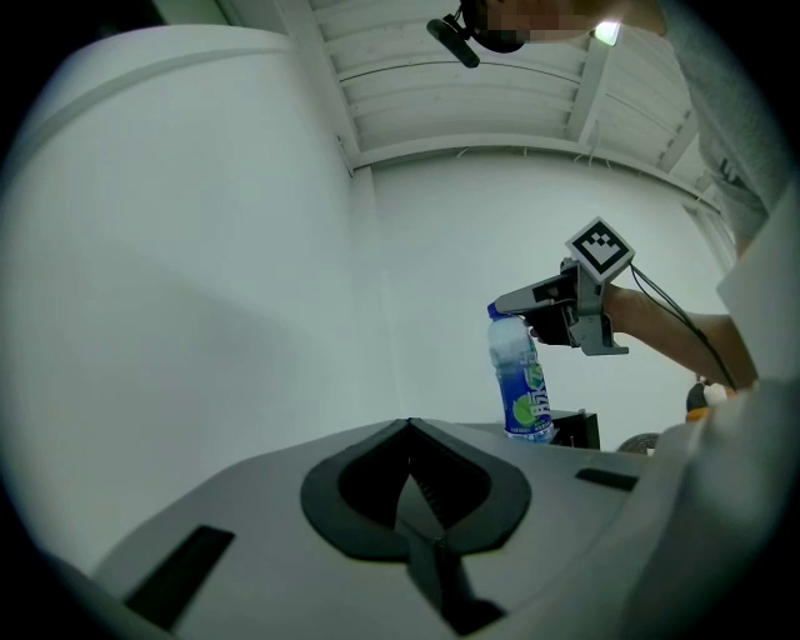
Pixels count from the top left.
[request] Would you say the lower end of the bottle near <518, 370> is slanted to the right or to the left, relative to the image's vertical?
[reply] To the right.
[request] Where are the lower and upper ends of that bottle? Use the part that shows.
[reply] <531, 444> and <499, 302>
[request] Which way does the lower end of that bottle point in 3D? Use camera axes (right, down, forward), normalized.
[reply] x=0.17, y=0.95, z=-0.28
